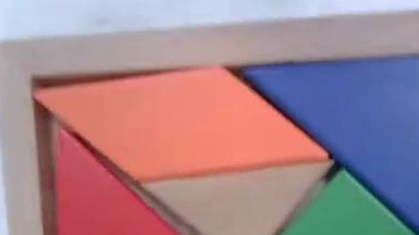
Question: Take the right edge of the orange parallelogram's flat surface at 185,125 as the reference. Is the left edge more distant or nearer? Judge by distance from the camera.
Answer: More distant

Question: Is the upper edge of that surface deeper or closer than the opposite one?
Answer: Deeper

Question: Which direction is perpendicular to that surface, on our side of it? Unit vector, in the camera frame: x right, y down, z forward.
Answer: [-0.21, -0.16, -0.96]

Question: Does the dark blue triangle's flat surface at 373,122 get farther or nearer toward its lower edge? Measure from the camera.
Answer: Nearer

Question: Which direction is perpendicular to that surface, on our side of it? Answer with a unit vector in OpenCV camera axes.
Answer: [-0.18, -0.20, -0.96]

